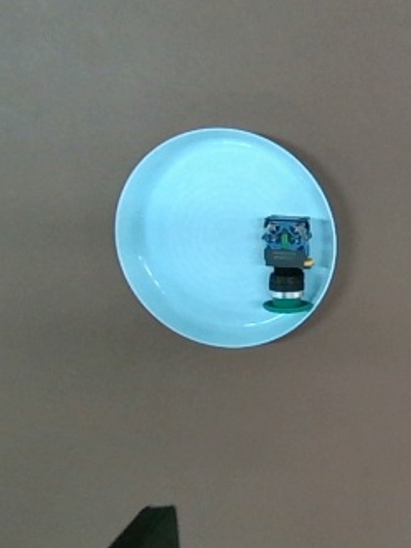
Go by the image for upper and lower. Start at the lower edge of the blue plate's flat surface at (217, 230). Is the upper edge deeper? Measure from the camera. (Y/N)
N

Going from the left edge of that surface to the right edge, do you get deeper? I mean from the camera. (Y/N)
N

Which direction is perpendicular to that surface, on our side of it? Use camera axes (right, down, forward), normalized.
(-0.33, 0.25, -0.91)

